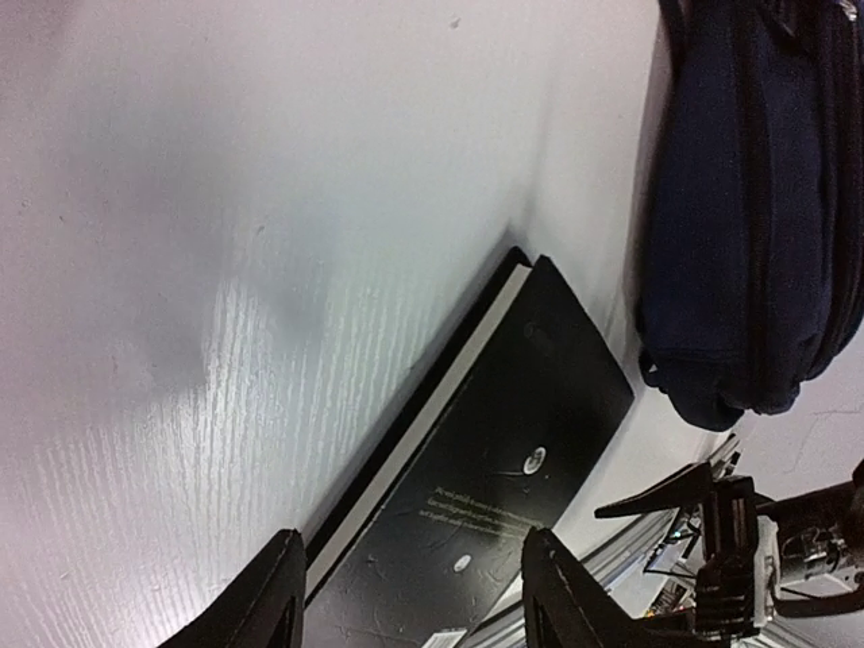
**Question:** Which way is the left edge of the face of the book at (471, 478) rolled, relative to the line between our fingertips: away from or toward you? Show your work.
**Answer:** Normal (right, down, forward): (0.60, 0.31, -0.74)
Line between the fingertips: (1.00, 0.00, 0.02)
Result: Toward

